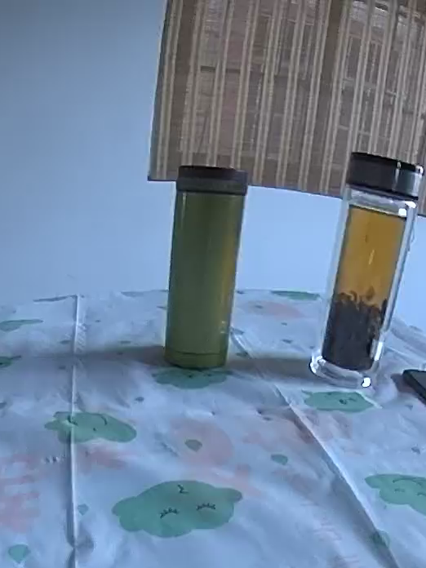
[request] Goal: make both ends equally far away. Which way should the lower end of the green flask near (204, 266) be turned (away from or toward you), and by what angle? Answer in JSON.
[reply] {"turn": "toward", "degrees": 11}
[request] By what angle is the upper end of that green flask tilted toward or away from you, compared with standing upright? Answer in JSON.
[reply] {"direction": "none", "degrees": 0}
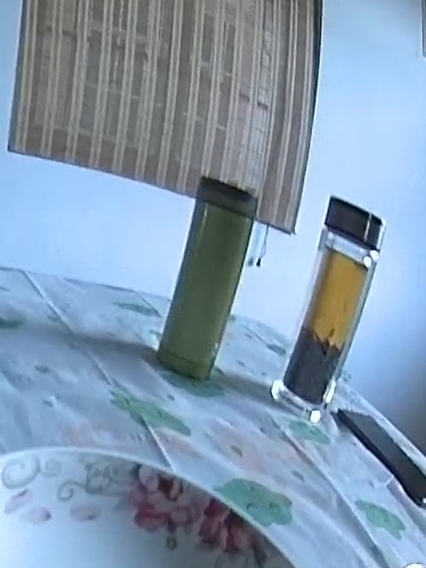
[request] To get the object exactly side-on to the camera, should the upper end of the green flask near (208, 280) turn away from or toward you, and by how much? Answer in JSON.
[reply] {"turn": "away", "degrees": 6}
